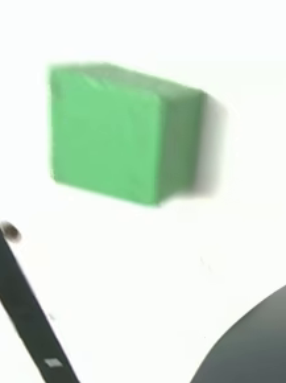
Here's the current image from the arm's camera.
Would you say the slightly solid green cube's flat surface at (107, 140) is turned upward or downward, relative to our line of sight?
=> down
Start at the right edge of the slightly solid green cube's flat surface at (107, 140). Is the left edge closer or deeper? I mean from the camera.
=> deeper
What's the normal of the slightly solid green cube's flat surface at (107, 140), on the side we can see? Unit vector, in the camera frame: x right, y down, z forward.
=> x=-0.42, y=0.26, z=-0.87
